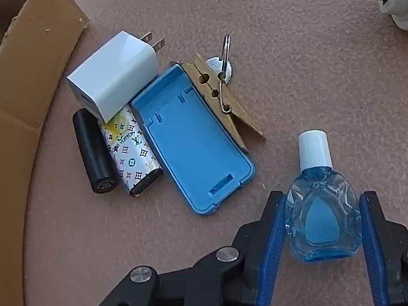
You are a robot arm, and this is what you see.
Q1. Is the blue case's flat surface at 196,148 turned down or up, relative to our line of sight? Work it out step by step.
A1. Normal (right, down, forward): (-0.38, -0.27, -0.88)
Result: up

